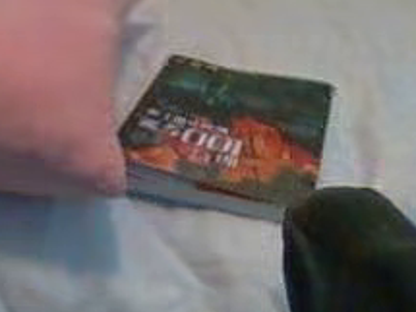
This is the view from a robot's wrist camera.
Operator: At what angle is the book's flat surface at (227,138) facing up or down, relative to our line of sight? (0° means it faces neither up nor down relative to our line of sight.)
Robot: up by 62°
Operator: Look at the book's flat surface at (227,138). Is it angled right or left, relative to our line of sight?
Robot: right
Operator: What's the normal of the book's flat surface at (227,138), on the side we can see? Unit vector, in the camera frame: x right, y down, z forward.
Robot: (0.14, -0.86, -0.49)
